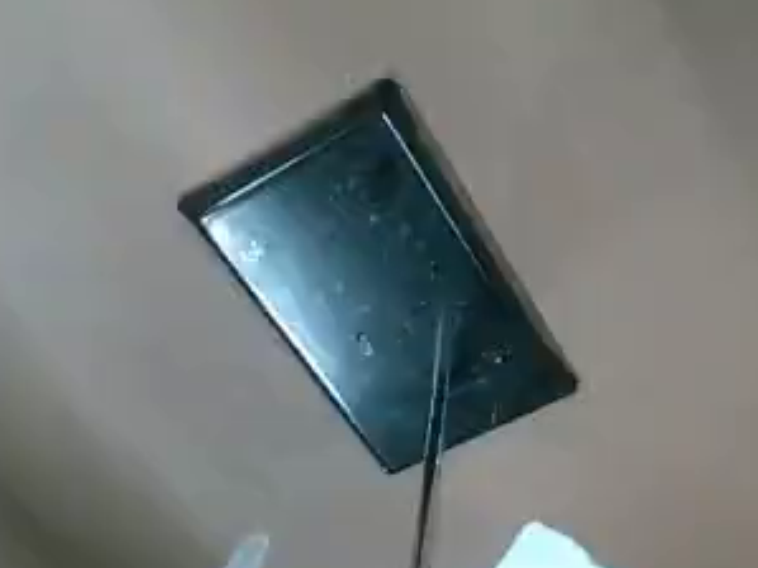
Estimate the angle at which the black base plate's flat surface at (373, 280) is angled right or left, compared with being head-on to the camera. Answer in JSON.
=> {"direction": "left", "degrees": 6}
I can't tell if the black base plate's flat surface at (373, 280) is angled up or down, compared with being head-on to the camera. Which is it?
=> Down.
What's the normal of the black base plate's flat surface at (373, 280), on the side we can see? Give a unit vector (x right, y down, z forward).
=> (-0.09, 0.44, -0.89)
